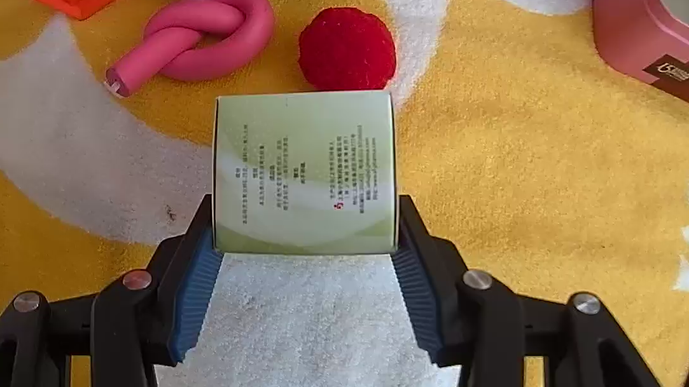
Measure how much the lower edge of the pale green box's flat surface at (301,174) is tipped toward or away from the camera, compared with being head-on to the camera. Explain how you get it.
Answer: Normal (right, down, forward): [0.00, -0.04, -1.00]
Result: Toward the camera by 5 degrees.
